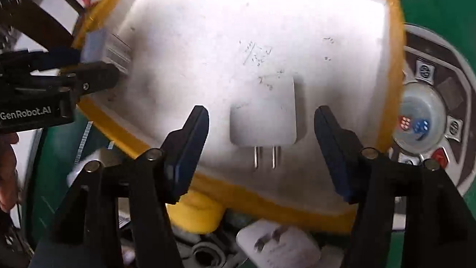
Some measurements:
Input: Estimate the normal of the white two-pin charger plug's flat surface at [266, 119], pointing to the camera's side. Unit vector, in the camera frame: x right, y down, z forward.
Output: x=-0.21, y=0.00, z=-0.98
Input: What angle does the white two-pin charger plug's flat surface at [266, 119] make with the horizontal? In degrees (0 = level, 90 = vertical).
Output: 8°
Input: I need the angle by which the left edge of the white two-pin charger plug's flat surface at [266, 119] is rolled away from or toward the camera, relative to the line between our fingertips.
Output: 6° away
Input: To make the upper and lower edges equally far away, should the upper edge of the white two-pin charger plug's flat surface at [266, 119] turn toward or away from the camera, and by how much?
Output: turn it 4° toward the camera
